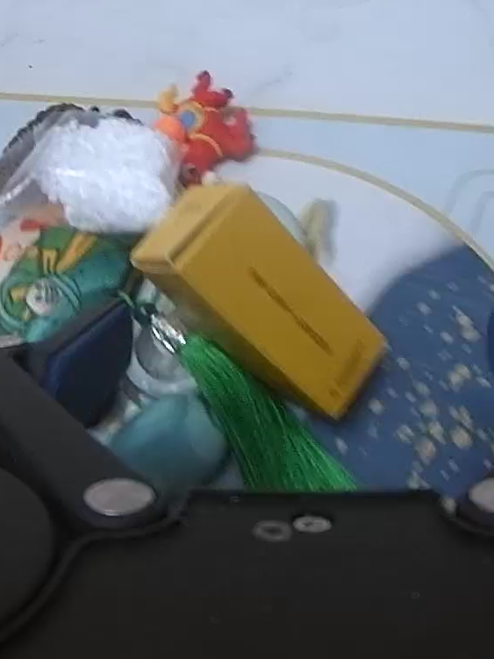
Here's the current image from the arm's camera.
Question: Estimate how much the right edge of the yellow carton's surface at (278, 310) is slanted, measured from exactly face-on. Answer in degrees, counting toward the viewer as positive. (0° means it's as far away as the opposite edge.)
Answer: -34

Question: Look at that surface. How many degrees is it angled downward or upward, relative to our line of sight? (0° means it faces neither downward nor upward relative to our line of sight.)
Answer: down by 9 degrees

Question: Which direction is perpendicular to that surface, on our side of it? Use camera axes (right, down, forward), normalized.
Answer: (0.51, 0.16, -0.85)

